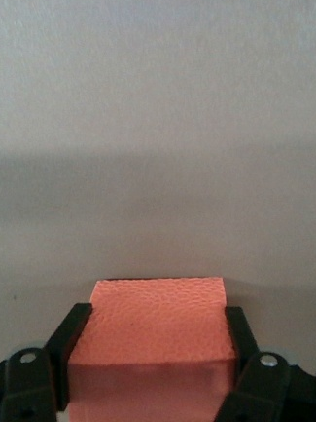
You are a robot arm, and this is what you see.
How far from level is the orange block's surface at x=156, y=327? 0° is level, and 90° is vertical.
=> 87°
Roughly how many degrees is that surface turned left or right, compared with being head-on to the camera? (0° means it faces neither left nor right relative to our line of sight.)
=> Left by 4°
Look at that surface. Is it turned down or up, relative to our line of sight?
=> Up
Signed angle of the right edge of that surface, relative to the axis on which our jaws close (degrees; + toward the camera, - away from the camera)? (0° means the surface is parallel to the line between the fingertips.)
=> 0
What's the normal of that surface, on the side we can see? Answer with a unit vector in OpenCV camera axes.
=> (-0.03, -0.94, -0.34)
